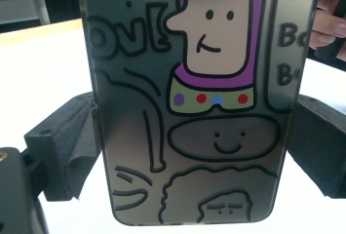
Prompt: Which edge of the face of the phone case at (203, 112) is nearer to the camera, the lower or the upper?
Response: The upper edge

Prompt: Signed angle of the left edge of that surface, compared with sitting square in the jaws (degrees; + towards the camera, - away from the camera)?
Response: 4

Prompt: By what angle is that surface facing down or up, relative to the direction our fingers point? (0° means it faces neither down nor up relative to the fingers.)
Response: 5 deg down

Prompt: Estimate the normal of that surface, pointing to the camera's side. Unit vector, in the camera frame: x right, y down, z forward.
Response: x=0.03, y=0.39, z=-0.92

